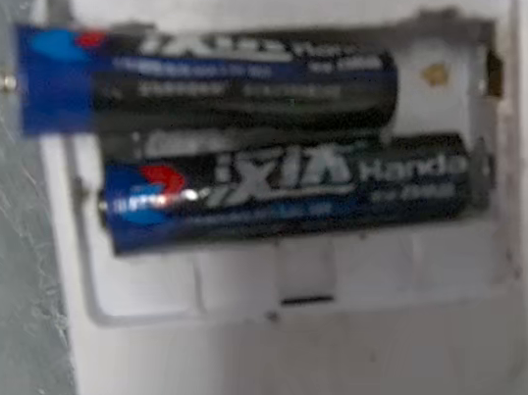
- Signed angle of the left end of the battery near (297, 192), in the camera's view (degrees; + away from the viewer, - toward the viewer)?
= -3
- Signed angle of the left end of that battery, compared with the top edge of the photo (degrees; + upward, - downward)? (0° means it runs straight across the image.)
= -6
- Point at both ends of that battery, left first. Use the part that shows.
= (100, 212) and (488, 172)
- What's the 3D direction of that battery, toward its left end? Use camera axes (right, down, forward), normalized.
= x=-1.00, y=0.10, z=0.01
